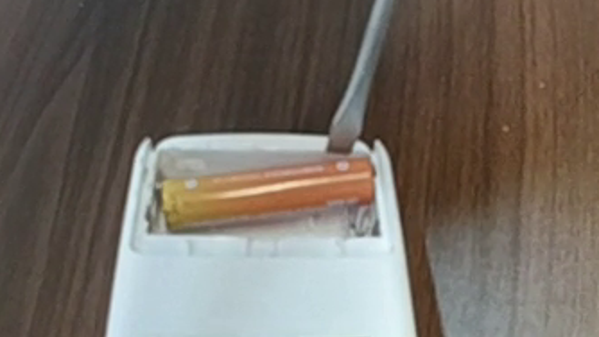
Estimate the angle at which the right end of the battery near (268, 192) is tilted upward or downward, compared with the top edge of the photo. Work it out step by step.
Ends: right (374, 175); left (162, 208)
Result: 9 degrees up.

